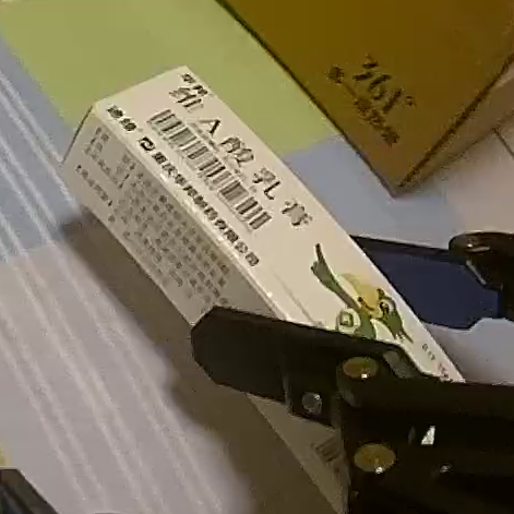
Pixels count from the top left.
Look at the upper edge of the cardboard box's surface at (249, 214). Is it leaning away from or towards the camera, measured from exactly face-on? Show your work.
Normal (right, down, forward): (0.48, -0.53, -0.69)
Result: away
